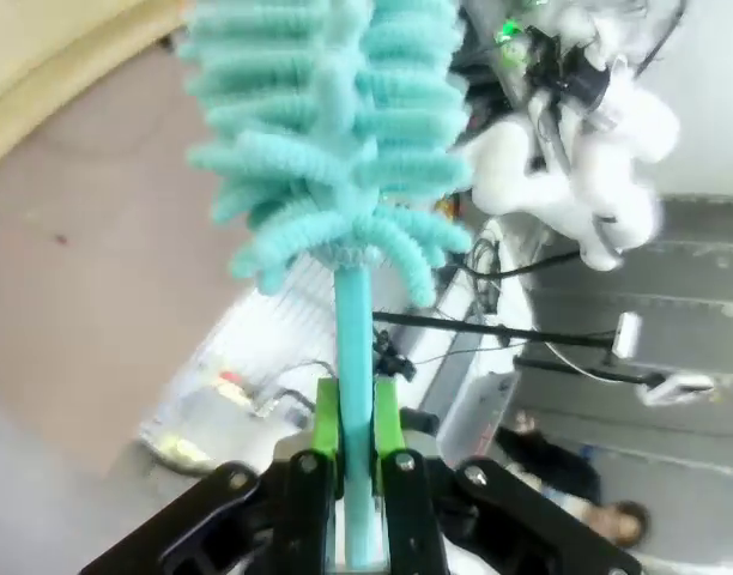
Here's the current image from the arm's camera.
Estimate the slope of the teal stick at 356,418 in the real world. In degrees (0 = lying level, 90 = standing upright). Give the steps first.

Ends: upper 352,267; lower 360,568
Axis, lower to upper (right, down, forward): x=-0.02, y=-0.97, z=-0.23
Up: x=0.73, y=0.06, z=-0.68
Result: 5 degrees

